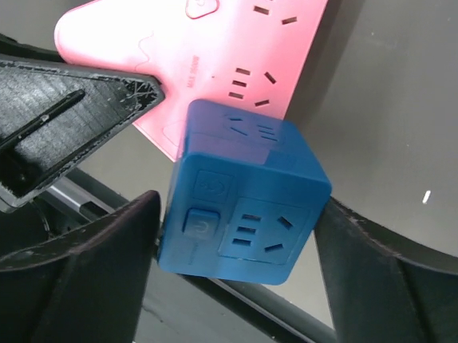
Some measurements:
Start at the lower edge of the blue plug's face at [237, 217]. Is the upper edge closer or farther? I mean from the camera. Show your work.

Normal (right, down, forward): x=0.06, y=0.46, z=-0.89
Result: closer

